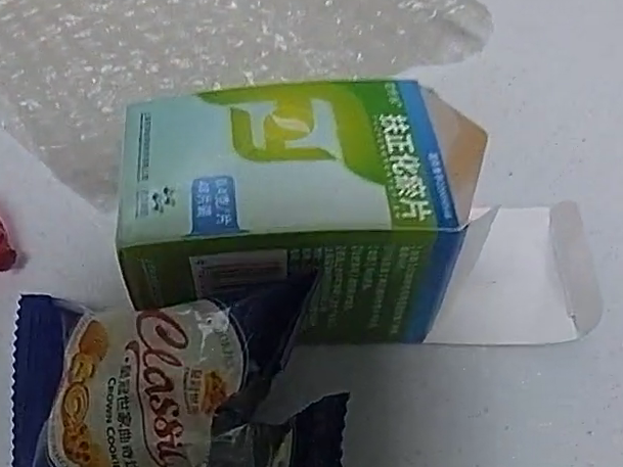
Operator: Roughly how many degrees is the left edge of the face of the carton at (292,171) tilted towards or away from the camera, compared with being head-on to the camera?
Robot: 0 degrees
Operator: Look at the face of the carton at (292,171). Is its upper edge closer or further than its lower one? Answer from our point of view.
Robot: further
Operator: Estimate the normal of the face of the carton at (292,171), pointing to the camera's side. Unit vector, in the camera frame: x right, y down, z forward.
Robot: x=0.03, y=-0.56, z=-0.83
